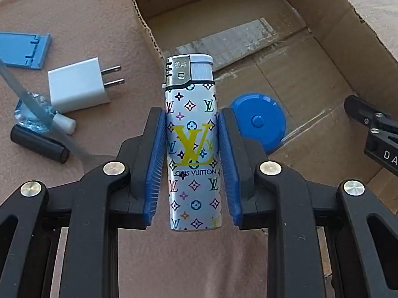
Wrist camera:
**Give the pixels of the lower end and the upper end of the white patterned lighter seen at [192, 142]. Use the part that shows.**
[197, 230] and [187, 54]

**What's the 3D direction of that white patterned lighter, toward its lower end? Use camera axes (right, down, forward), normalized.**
x=0.05, y=1.00, z=0.07

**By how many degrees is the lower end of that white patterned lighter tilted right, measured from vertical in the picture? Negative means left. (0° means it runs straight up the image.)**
3

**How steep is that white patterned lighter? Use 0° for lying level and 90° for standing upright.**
15°

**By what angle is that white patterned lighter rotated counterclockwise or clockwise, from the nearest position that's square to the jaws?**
counterclockwise by 4°

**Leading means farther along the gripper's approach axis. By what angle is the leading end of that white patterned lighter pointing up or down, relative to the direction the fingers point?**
up by 57°

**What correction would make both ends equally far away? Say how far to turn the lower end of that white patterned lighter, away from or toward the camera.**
turn it toward the camera by 3°

